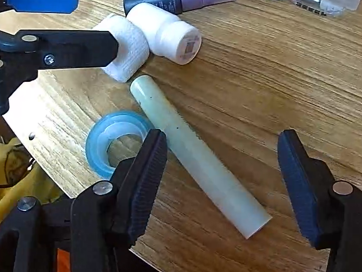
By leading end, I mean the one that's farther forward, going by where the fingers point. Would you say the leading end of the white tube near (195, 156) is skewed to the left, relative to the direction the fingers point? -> yes
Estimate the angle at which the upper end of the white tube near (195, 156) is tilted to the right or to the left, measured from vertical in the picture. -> left by 40°
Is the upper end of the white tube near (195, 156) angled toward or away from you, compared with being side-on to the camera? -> away
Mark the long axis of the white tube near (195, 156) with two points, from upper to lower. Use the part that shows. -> (135, 79) and (259, 229)
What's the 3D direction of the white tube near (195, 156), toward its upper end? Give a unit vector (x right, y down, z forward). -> [-0.54, -0.68, 0.48]
